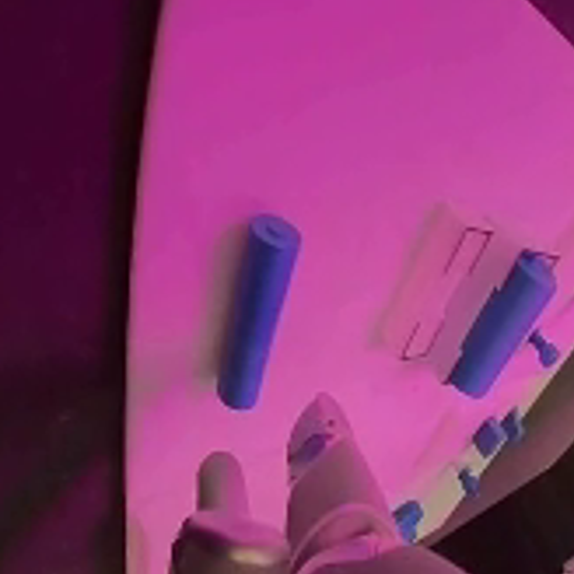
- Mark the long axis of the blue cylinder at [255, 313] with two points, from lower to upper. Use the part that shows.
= [233, 407] and [279, 218]
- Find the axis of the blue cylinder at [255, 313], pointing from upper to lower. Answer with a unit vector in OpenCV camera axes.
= x=-0.29, y=0.82, z=0.50
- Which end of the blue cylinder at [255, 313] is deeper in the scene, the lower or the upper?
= Lower
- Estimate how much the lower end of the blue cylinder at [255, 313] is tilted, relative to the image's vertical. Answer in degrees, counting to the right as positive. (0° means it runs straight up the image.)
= -14
